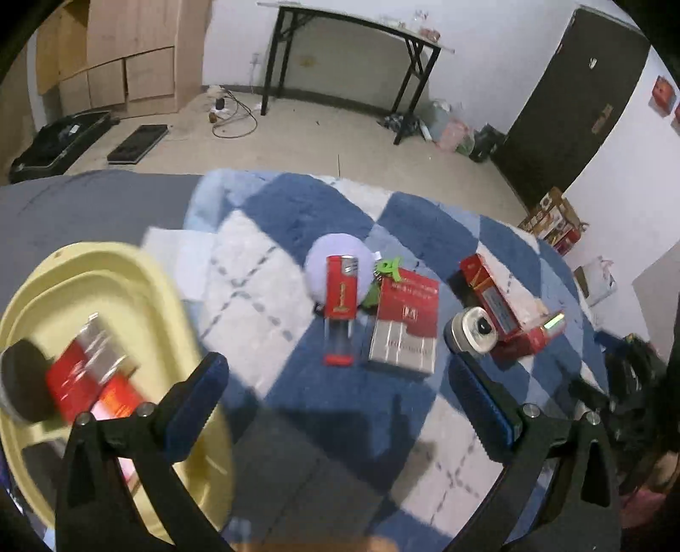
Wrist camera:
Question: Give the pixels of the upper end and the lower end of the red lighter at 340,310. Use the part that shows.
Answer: 344,255 and 337,366

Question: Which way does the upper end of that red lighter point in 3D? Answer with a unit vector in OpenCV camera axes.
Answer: (0.06, -1.00, -0.03)

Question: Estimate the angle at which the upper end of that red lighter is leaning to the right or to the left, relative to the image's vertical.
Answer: to the right by 4 deg

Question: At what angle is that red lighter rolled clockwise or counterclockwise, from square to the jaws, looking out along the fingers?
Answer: clockwise by 3 deg

